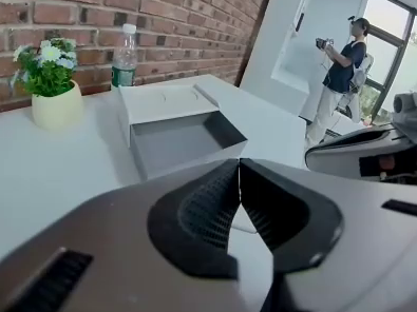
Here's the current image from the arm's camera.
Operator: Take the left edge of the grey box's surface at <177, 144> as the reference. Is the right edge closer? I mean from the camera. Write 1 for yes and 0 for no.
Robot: 0
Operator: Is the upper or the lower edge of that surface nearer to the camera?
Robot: the lower edge
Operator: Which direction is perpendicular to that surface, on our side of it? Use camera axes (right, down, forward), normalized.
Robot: [0.26, -0.64, -0.72]
